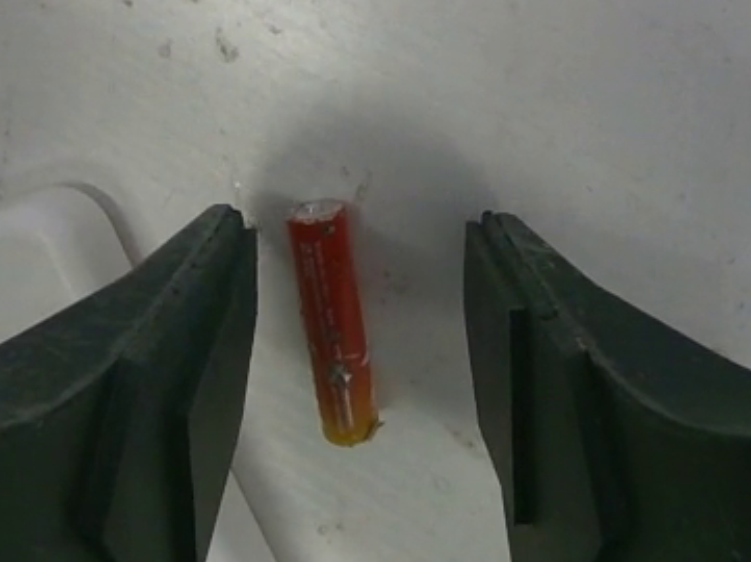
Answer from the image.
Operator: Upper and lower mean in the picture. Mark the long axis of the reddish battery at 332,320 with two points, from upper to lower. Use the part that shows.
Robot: 313,201 and 353,445
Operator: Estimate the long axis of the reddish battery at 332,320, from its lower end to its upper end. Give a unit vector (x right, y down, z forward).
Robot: (-0.14, -0.92, -0.37)
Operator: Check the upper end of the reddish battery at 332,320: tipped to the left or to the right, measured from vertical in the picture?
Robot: Left.
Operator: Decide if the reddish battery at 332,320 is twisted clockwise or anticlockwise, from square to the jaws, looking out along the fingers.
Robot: Anticlockwise.
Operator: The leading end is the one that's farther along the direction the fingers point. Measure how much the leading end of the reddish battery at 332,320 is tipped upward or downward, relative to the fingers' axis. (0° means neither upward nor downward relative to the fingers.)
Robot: Up by 52°.
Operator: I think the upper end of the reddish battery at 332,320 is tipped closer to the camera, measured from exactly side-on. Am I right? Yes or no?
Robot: Yes.
